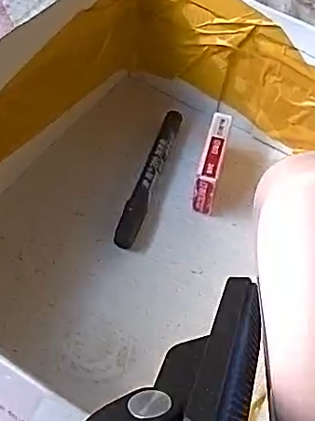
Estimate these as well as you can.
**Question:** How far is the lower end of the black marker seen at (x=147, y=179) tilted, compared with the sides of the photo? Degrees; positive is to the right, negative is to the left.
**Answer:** -23

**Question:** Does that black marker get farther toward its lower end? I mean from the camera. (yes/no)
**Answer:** No

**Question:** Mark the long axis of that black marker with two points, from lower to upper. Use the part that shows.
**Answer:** (x=120, y=247) and (x=176, y=111)

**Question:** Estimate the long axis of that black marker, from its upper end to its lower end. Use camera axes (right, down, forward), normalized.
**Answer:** (-0.29, 0.75, -0.60)

